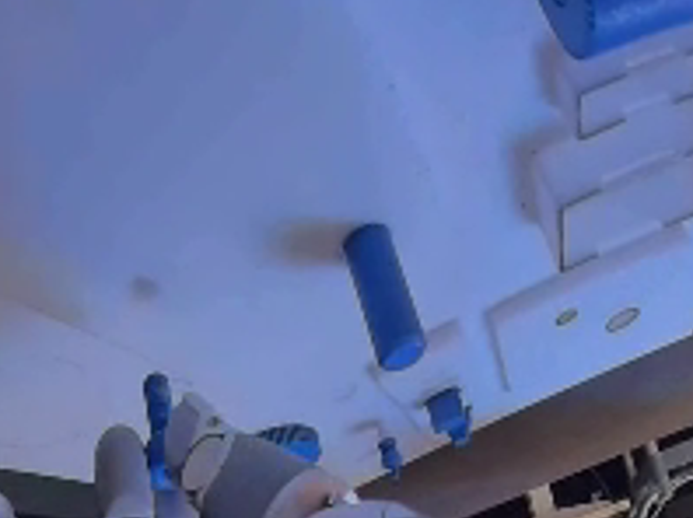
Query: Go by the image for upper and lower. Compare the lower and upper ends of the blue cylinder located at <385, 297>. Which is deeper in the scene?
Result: The upper end
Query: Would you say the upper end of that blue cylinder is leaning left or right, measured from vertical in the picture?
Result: Left
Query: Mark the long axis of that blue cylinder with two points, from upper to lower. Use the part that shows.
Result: <362, 227> and <406, 367>
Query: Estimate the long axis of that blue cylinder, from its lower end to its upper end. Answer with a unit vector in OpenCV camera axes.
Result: [-0.28, -0.75, 0.61]
